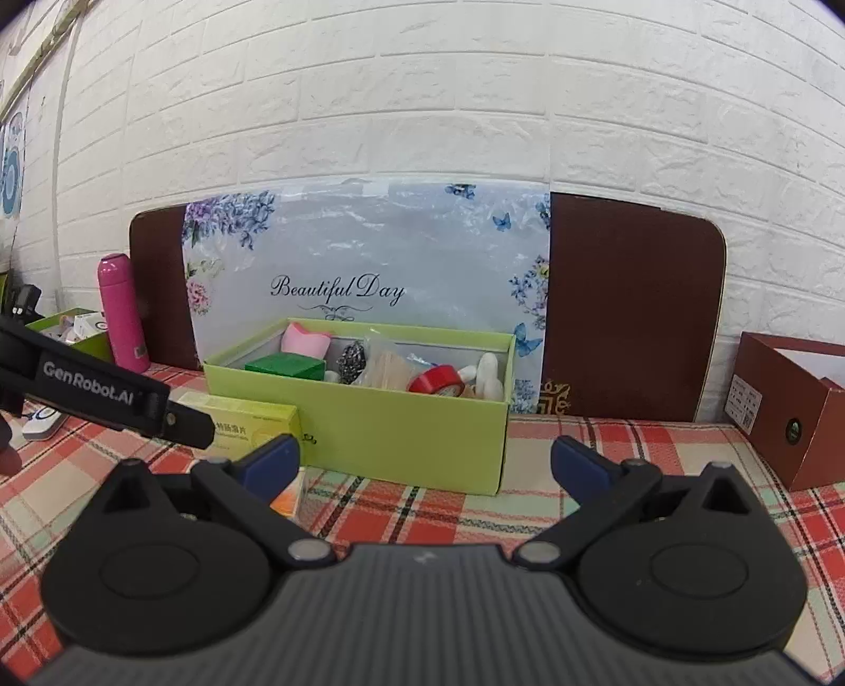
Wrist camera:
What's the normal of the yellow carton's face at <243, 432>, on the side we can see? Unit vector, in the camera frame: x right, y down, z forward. (-0.11, 0.33, -0.94)
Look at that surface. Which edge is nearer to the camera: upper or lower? The upper edge.
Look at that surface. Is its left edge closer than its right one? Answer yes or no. No.
